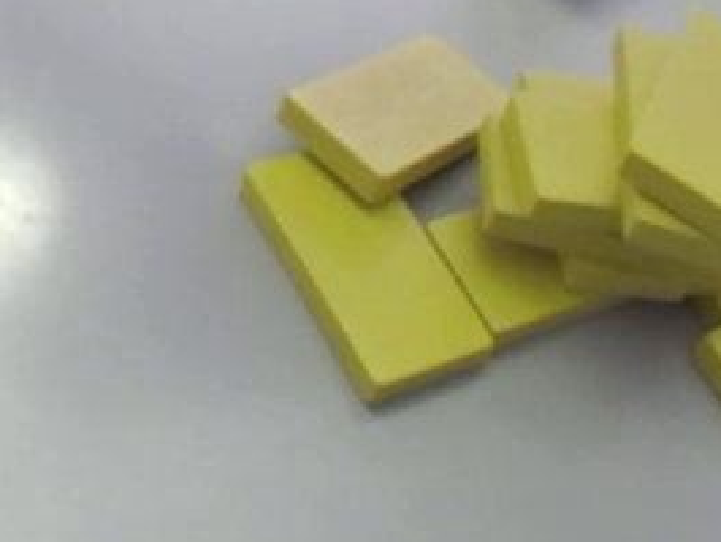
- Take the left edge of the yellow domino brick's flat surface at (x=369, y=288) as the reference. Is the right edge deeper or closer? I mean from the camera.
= Deeper.
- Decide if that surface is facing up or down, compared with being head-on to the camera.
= Up.
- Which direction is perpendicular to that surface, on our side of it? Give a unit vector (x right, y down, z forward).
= [0.19, -0.58, -0.79]
